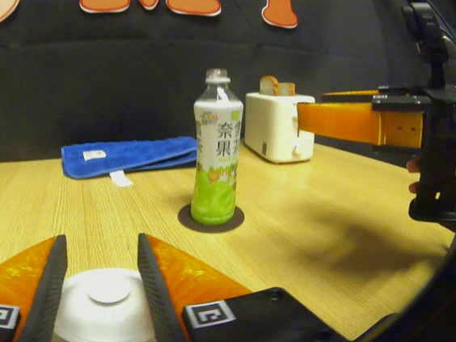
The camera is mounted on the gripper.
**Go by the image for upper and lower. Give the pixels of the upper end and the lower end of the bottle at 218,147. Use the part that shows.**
216,68 and 210,225

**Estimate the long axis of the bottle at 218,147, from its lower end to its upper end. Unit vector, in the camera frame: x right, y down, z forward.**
(0.06, -0.92, -0.39)

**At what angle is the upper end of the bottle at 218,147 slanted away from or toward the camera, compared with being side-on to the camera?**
19° toward

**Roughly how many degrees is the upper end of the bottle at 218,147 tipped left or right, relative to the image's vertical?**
2° right

